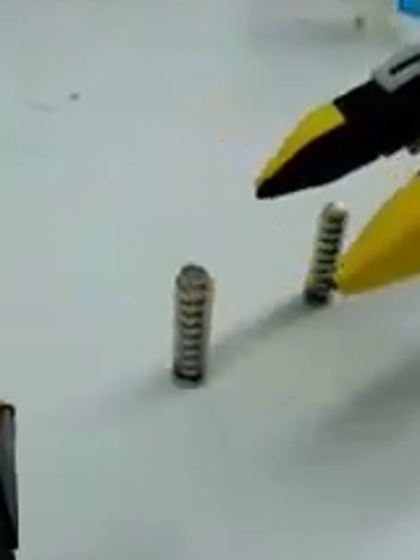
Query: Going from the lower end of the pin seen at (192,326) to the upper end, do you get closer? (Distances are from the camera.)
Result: Yep
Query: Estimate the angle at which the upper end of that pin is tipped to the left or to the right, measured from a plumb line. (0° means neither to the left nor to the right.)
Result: Right by 2 deg
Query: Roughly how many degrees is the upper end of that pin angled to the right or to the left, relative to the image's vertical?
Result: Right by 4 deg
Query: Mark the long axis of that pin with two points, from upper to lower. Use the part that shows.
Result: (196,266) and (189,385)
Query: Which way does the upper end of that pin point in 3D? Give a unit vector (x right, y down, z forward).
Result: [0.09, -0.81, -0.59]
